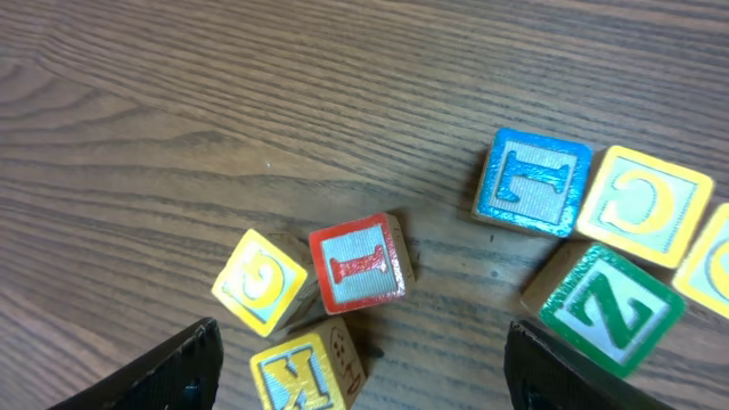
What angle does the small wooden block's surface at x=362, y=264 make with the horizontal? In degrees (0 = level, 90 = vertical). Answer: 1°
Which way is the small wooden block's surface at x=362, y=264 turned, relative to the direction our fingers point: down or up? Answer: up
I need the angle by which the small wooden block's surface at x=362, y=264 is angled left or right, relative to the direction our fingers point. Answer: left by 14°
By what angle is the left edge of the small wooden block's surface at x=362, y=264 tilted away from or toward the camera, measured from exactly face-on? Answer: away by 12°
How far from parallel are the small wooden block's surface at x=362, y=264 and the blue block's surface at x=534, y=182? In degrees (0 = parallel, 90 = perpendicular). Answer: 1°
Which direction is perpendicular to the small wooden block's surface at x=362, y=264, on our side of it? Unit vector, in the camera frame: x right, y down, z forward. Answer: x=-0.21, y=-0.09, z=-0.97
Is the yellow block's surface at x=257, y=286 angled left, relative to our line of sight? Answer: yes
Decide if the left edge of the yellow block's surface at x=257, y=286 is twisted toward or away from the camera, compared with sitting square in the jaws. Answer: away
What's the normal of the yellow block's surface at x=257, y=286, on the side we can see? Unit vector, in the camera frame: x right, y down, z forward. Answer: x=-0.21, y=-0.09, z=-0.97
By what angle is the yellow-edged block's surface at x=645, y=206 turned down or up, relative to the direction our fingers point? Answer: up by 30°
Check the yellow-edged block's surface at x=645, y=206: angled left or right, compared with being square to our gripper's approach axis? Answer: left
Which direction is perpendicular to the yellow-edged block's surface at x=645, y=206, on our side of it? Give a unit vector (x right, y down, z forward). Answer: x=-0.23, y=-0.08, z=-0.97
